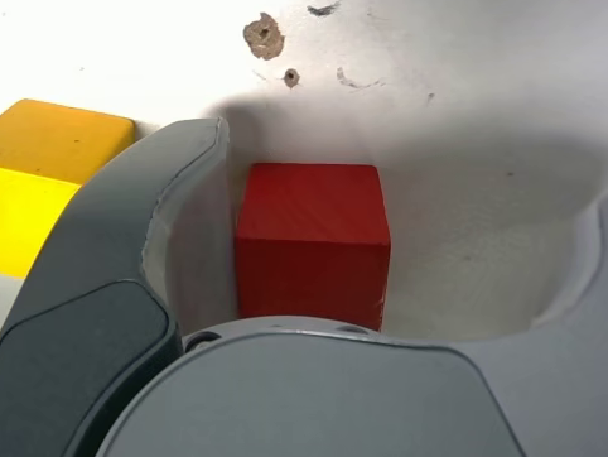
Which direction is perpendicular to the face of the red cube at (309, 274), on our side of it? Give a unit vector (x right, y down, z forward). (0.00, 0.52, -0.85)
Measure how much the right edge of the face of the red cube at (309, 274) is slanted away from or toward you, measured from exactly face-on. 0 degrees
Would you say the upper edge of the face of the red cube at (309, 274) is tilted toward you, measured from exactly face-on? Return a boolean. true
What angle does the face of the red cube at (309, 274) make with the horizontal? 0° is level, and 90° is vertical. 6 degrees
